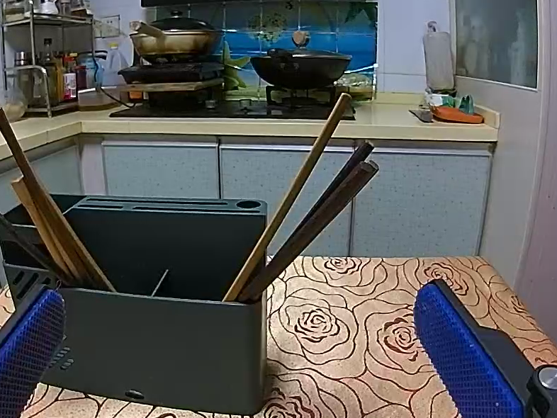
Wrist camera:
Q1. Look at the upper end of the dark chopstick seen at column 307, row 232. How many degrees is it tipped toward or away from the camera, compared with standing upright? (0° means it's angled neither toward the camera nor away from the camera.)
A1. 16° toward the camera

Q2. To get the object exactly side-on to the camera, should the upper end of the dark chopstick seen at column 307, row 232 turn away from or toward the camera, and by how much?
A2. turn it 33° away from the camera

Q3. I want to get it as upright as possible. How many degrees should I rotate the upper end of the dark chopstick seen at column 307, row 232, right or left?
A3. turn it 35° left

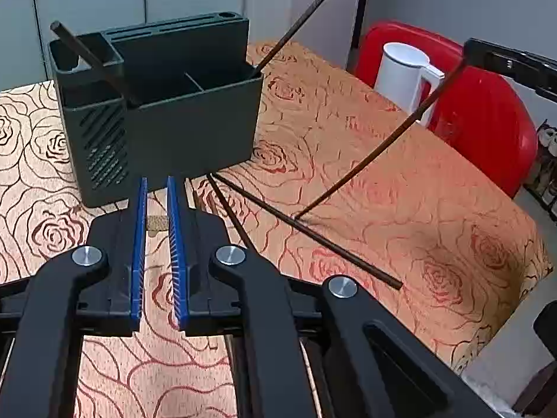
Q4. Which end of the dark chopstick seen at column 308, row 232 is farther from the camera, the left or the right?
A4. the left end

